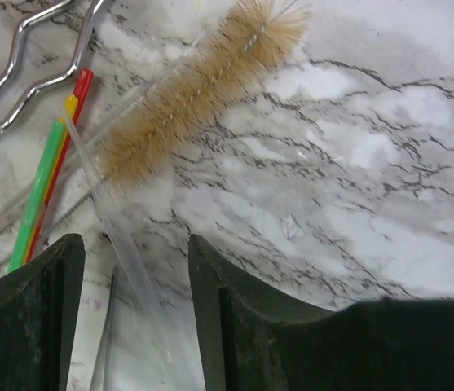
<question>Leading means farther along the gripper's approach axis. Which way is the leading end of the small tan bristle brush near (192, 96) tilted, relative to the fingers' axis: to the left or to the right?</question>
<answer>To the right</answer>
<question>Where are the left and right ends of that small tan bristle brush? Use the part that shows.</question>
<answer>(102, 176) and (300, 0)</answer>
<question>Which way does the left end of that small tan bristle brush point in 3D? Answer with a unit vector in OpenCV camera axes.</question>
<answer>[-0.77, 0.63, 0.04]</answer>
